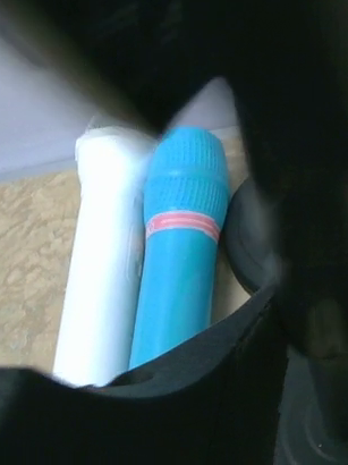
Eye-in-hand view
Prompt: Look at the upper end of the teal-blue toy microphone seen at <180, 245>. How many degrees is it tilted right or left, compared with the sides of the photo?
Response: Right by 7 degrees

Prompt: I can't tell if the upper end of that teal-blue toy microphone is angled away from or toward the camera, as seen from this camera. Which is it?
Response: Away from the camera

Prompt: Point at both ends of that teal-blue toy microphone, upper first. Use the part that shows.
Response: <194, 128> and <166, 368>

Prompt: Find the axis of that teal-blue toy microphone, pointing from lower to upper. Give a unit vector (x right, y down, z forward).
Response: x=0.09, y=-0.89, z=0.45

